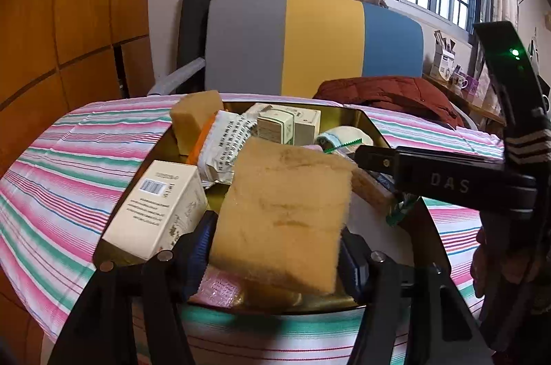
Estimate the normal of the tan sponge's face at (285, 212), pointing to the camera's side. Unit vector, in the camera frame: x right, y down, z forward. [-0.02, -0.38, -0.93]
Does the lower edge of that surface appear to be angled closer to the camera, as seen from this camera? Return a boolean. true
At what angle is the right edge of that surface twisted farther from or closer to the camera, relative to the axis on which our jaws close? closer by 3°
